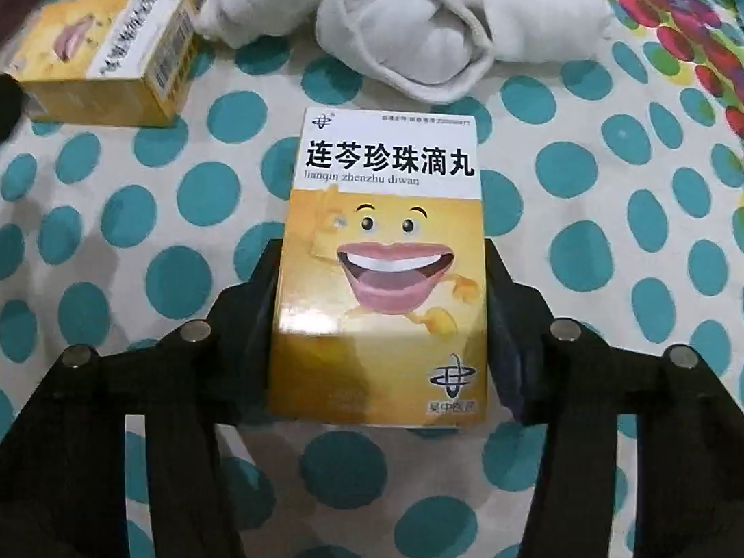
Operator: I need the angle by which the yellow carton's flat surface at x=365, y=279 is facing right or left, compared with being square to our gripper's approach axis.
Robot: 2° right
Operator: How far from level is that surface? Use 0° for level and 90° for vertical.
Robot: 3°
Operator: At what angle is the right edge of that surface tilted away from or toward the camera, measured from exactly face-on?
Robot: 0°
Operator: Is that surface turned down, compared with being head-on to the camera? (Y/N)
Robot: N
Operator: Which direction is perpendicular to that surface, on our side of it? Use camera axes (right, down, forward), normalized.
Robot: x=0.01, y=-0.17, z=-0.99
